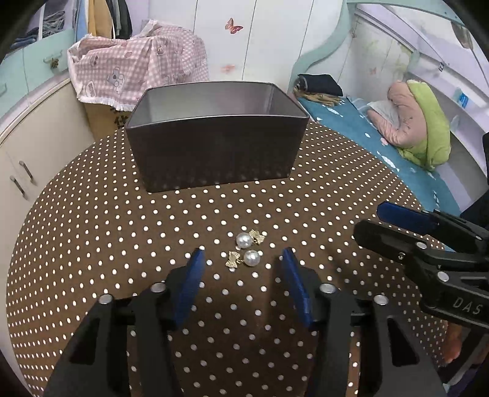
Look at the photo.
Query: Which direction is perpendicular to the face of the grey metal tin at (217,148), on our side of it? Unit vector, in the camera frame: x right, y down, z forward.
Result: (0.23, 0.78, -0.59)
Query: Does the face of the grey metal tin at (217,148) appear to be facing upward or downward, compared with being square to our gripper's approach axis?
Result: downward
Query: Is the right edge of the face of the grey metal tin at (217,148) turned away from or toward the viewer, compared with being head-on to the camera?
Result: away from the viewer
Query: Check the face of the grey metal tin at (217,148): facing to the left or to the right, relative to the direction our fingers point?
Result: to the right
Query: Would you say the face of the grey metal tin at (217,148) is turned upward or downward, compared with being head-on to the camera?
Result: downward
